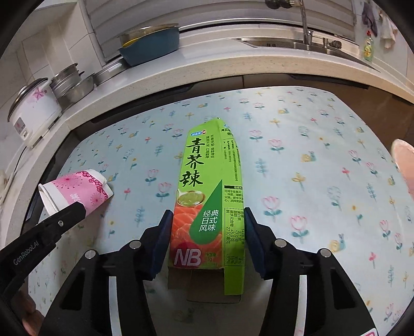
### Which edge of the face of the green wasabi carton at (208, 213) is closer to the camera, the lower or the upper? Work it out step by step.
Normal (right, down, forward): (-0.15, -0.67, -0.73)
Result: the lower edge

